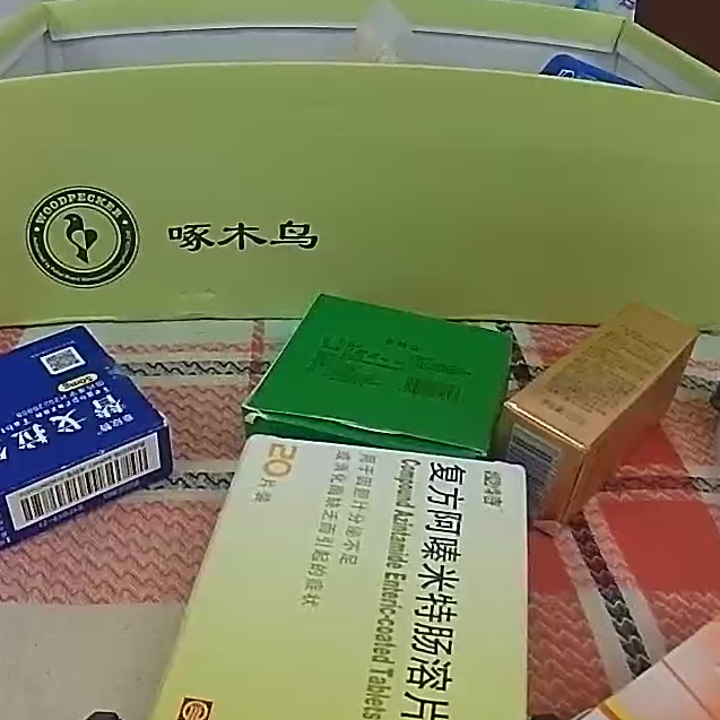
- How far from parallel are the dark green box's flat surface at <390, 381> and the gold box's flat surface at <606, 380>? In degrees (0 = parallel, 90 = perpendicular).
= 4°
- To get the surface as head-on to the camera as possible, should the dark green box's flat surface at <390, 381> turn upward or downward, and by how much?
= turn it down by 54°
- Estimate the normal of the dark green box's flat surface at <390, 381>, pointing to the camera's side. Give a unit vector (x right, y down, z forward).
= (0.07, -0.82, -0.57)
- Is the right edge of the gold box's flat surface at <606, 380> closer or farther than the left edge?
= farther
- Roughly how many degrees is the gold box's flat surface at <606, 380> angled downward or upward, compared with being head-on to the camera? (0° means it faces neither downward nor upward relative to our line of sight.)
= up by 54°
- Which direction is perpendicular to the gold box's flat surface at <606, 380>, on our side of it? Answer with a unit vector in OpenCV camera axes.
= (0.12, -0.79, -0.61)
